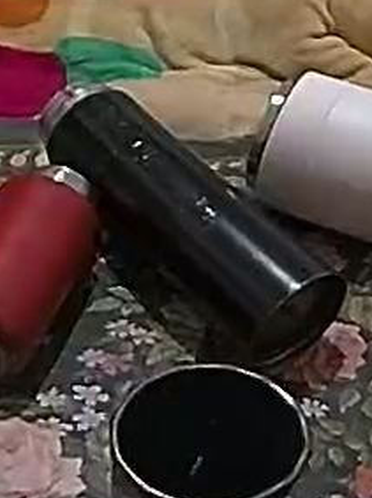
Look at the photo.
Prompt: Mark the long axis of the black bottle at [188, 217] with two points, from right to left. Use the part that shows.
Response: [320, 332] and [59, 96]

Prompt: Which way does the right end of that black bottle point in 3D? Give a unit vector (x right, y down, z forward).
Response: [0.60, 0.59, -0.53]

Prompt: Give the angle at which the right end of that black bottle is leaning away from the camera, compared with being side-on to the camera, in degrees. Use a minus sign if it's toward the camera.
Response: -34

